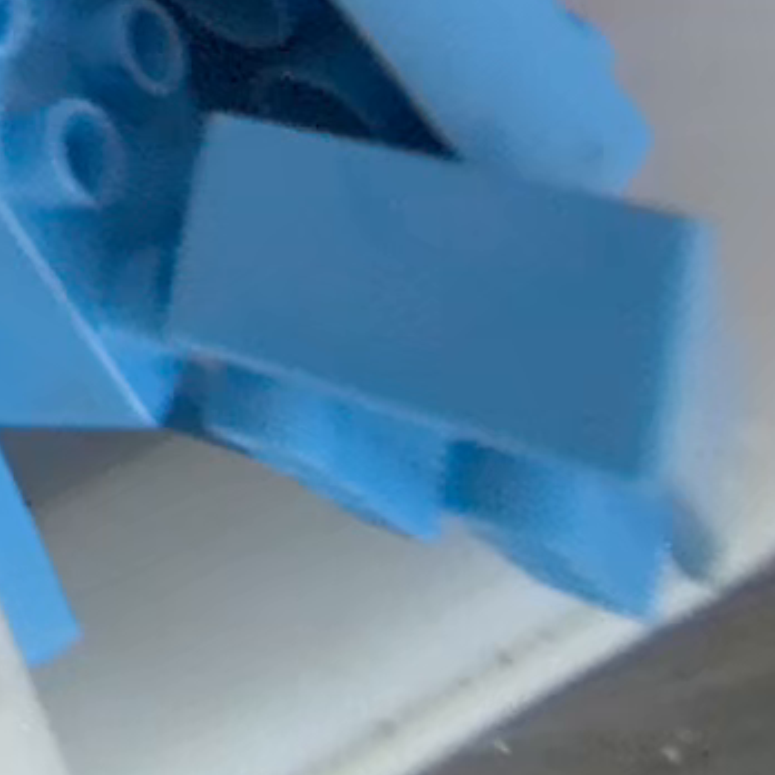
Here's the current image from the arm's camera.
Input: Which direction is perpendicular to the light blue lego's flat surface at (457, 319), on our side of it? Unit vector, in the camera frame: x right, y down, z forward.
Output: x=-0.10, y=-0.09, z=-0.99
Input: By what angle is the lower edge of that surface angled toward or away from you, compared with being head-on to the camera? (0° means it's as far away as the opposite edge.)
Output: toward by 7 deg
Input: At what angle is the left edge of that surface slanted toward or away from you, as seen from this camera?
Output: away by 4 deg
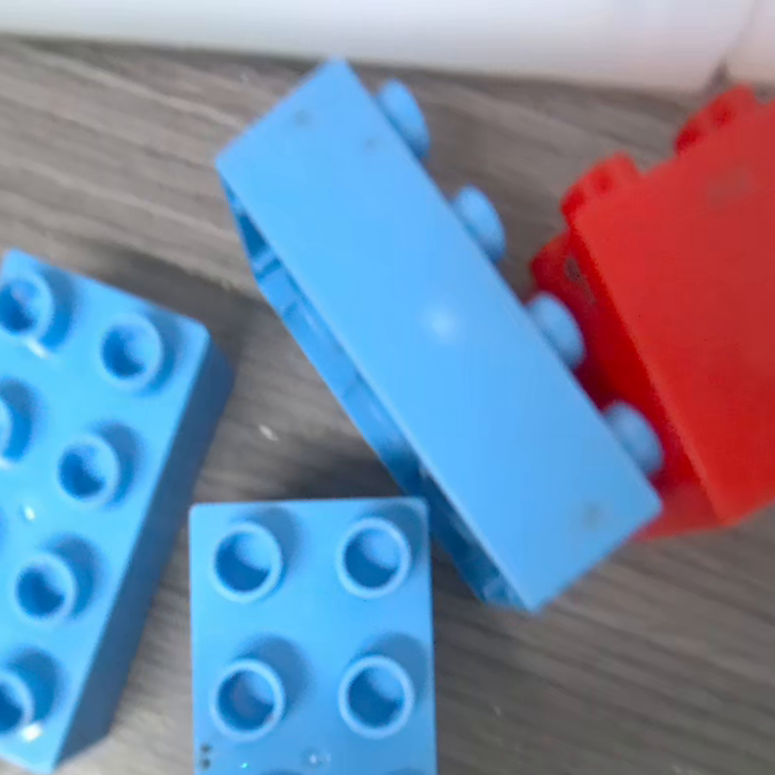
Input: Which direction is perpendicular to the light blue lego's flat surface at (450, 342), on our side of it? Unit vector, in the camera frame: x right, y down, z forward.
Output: x=0.03, y=-0.26, z=-0.97
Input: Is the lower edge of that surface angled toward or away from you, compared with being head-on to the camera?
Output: toward
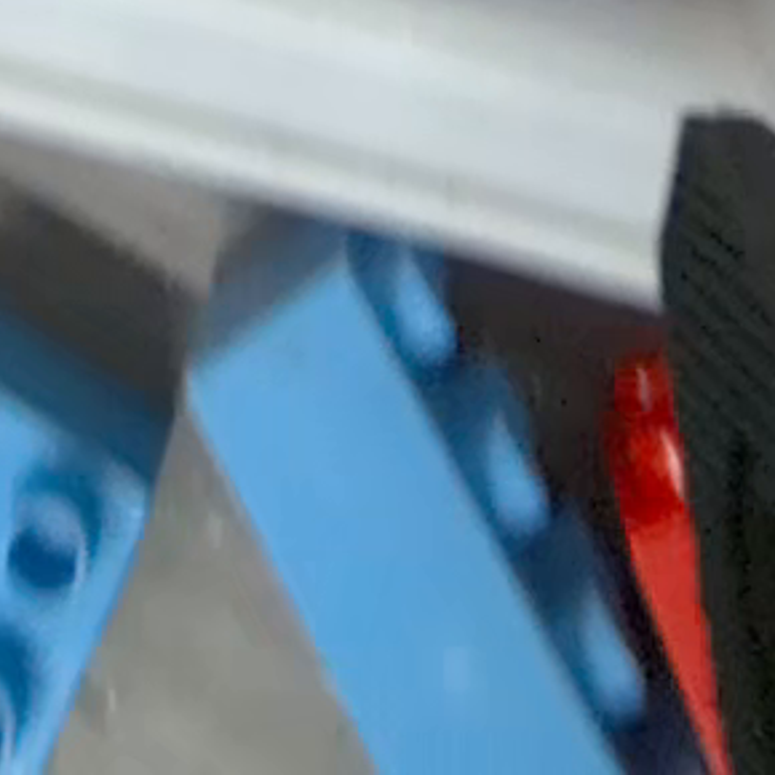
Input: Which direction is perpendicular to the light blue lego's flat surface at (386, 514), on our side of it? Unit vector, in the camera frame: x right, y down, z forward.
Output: x=-0.02, y=0.32, z=-0.95
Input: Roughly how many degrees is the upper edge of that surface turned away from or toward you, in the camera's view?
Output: toward by 21 deg
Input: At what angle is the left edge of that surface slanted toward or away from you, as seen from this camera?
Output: away by 1 deg
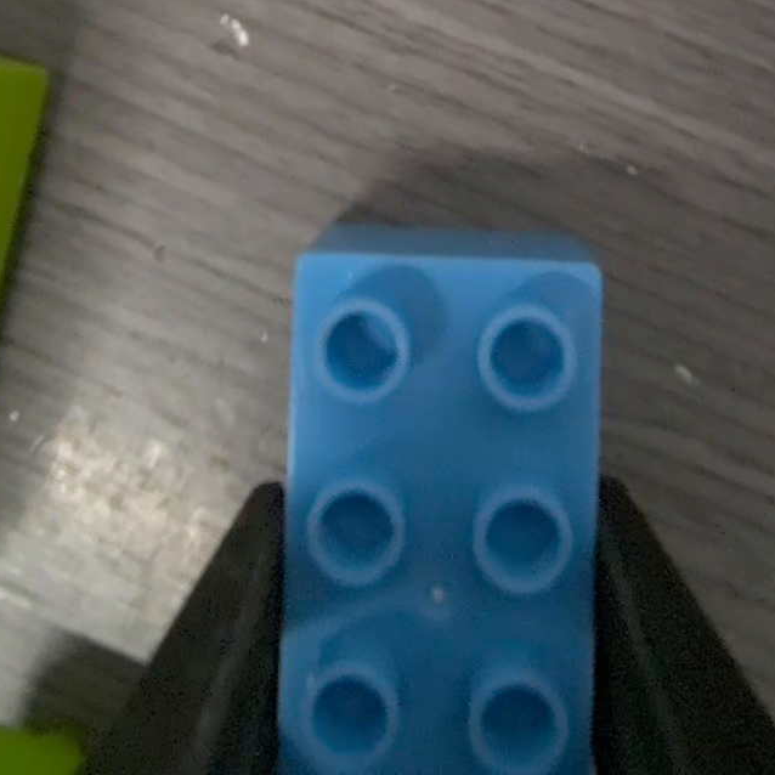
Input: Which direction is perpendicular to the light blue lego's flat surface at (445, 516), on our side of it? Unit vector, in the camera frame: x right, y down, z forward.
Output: x=-0.06, y=0.24, z=-0.97
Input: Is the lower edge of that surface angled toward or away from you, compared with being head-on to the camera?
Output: away
